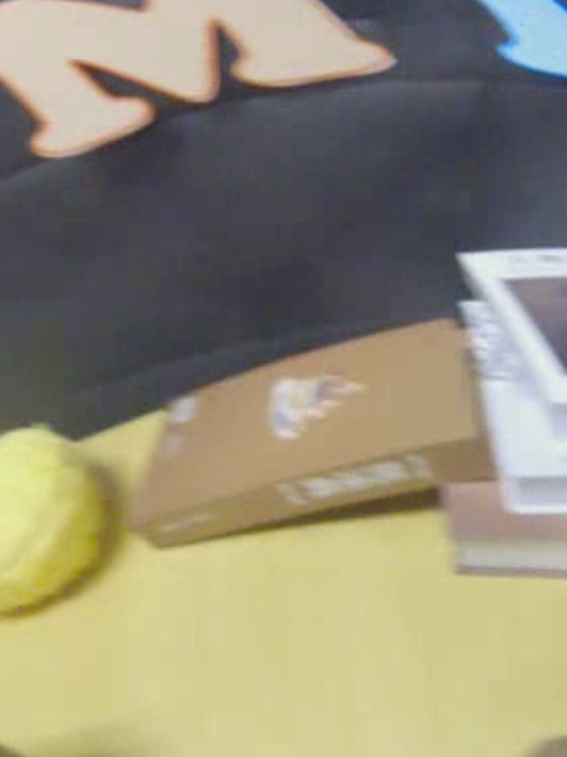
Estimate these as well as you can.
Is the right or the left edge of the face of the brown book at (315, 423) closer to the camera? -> right
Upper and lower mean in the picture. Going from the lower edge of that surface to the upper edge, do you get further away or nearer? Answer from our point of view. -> further away
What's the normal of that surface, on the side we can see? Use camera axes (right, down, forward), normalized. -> x=-0.49, y=-0.76, z=-0.43
